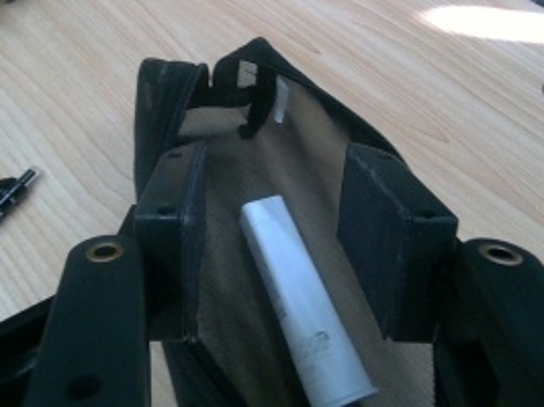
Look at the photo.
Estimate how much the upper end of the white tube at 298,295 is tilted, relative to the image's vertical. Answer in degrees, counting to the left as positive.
25
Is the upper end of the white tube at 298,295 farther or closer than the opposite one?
farther
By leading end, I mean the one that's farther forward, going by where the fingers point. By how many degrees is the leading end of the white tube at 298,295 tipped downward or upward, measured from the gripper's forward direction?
31° up
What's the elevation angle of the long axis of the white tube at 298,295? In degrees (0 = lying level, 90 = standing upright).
6°
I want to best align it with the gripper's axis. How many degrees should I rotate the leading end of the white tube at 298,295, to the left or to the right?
turn it 22° right
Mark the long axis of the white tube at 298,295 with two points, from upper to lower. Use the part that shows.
254,199 and 349,405
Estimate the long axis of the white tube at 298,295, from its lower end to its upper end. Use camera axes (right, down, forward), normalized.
(-0.38, -0.77, 0.52)
